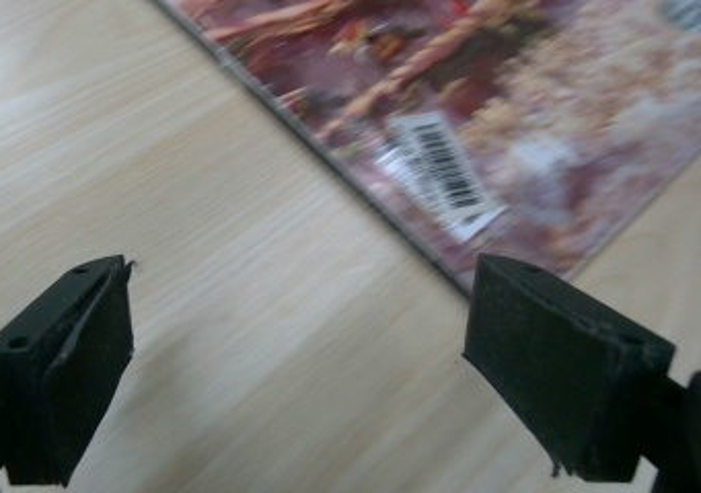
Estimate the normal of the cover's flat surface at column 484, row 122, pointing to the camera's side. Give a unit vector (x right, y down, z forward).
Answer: [0.19, -0.46, -0.87]
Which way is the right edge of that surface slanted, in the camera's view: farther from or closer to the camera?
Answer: farther from the camera
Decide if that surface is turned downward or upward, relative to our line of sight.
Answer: upward
